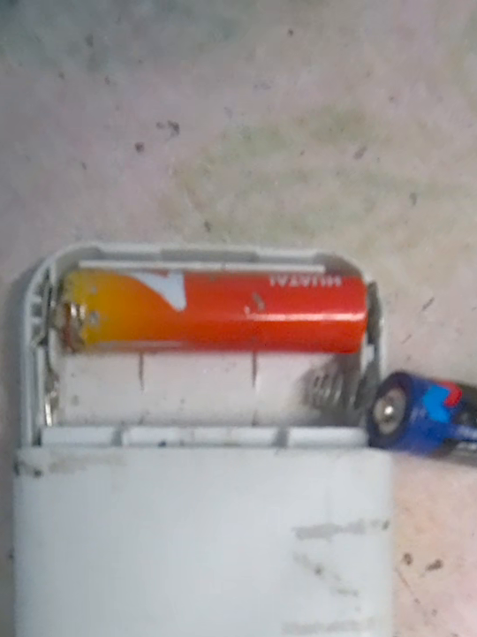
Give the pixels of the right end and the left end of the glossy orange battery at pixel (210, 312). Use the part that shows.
(369, 314) and (52, 311)
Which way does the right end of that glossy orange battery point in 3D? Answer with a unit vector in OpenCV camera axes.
[0.99, 0.02, 0.10]
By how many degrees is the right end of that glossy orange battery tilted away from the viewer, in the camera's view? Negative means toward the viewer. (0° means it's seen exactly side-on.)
4
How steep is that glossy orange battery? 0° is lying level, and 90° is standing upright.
1 deg
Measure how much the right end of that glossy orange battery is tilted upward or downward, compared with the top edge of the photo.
0 deg
